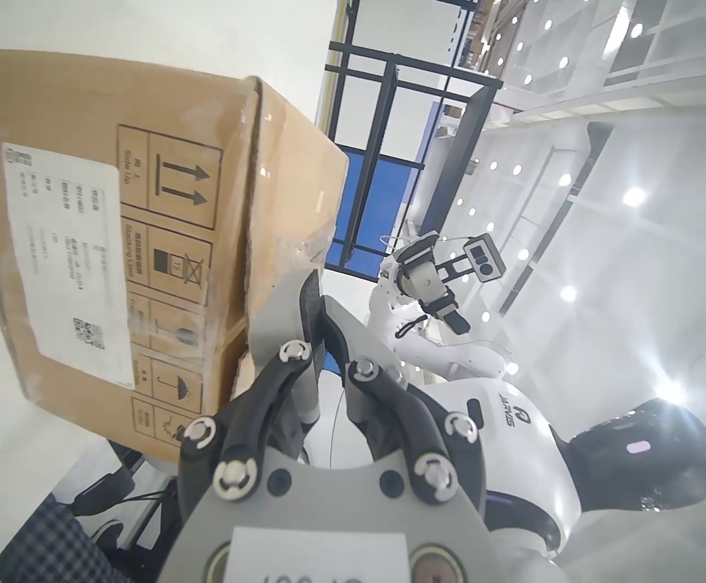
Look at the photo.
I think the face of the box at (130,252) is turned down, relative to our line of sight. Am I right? yes
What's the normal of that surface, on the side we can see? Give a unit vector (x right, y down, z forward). [-0.06, 0.37, -0.93]
